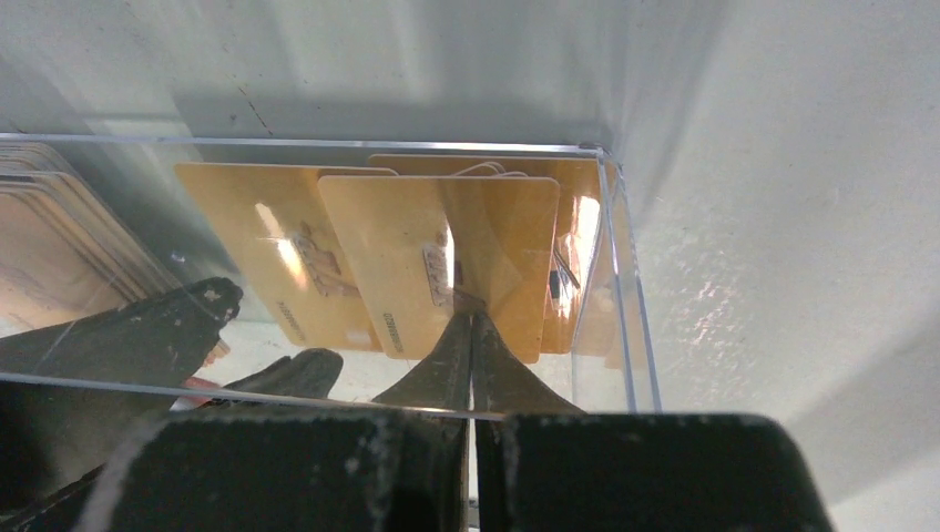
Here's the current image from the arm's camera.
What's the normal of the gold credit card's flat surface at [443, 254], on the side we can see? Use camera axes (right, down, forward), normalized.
[-0.09, 0.72, -0.68]
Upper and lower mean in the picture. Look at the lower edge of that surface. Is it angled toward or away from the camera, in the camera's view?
away
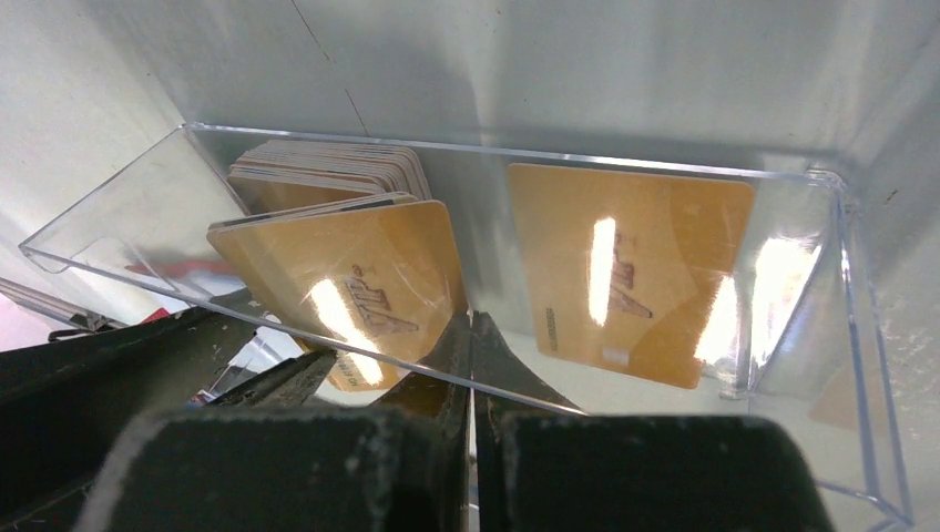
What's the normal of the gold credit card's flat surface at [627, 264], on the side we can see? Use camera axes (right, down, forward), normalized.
[-0.40, 0.73, -0.56]
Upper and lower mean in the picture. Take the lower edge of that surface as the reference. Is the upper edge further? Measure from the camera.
nope
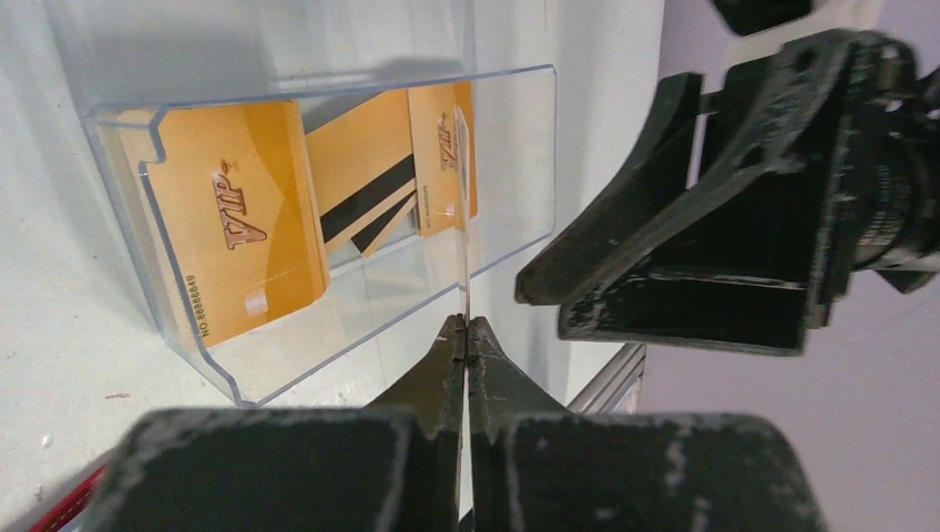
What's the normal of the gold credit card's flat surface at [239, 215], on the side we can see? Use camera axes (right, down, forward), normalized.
[0.78, 0.21, -0.59]
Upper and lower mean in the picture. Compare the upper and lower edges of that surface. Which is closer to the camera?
upper
